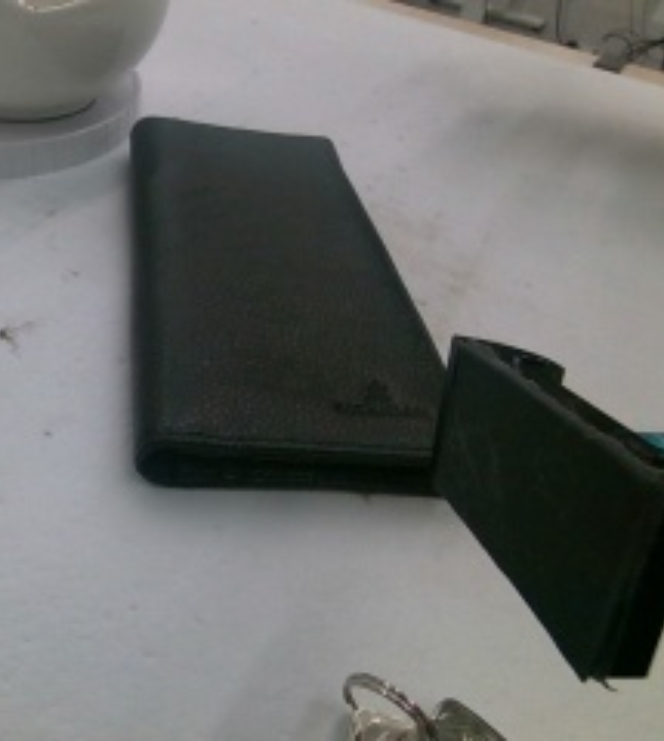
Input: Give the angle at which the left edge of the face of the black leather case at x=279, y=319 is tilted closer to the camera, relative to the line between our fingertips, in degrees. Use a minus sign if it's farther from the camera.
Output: 7
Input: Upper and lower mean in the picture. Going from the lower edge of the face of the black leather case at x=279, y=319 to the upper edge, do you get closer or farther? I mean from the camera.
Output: Farther
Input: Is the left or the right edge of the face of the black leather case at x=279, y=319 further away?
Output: Right
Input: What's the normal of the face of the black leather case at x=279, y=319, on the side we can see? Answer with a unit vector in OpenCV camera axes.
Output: x=0.31, y=-0.71, z=-0.63
